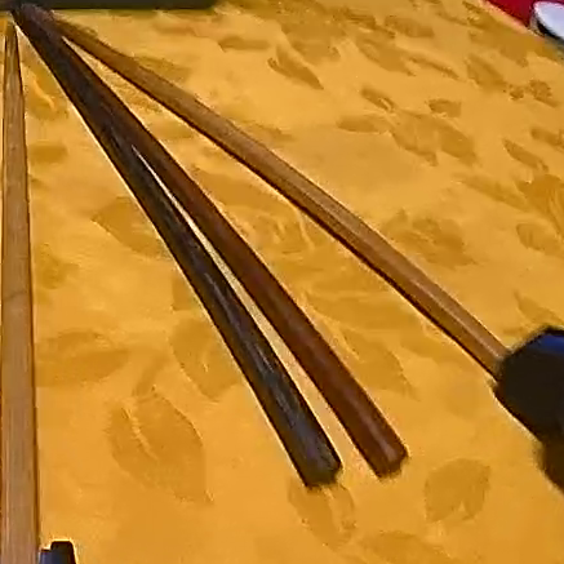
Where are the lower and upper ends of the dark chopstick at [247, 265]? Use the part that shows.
[398, 470] and [81, 72]
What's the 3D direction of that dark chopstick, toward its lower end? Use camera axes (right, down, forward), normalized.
(0.51, 0.62, -0.59)
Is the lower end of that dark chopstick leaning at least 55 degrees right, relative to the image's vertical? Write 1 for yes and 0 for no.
0
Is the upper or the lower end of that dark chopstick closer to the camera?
Lower
